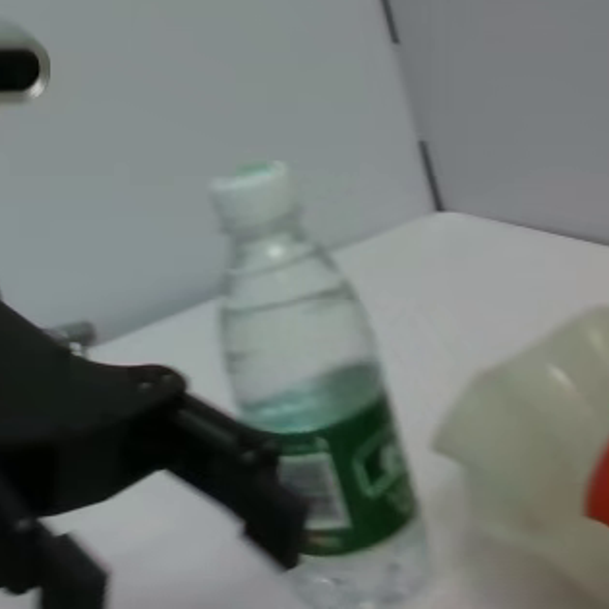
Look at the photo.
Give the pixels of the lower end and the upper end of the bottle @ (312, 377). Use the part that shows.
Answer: (391, 605) and (240, 172)
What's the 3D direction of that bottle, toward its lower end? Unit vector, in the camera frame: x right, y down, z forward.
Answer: [0.31, 0.94, 0.16]
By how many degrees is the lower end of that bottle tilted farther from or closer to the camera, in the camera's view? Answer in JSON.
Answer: {"direction": "farther", "degrees": 13}
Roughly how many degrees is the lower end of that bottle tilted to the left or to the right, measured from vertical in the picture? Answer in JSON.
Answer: {"direction": "right", "degrees": 19}
